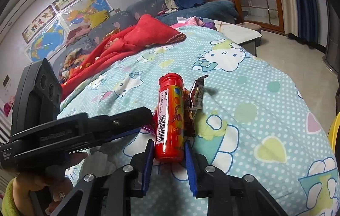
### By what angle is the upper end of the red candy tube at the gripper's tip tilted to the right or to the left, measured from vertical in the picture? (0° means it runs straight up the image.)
1° to the right

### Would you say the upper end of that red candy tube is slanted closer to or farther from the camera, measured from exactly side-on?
farther from the camera

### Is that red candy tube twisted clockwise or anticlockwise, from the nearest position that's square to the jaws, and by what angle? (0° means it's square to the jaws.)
2° clockwise

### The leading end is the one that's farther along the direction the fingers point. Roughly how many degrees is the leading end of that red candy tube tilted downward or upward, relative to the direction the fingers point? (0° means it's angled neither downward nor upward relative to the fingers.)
47° upward

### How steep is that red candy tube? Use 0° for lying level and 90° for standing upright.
12°

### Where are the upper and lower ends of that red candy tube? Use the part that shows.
(x=171, y=73) and (x=169, y=162)

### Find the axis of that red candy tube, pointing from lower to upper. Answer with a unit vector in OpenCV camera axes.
x=0.02, y=-0.87, z=0.50

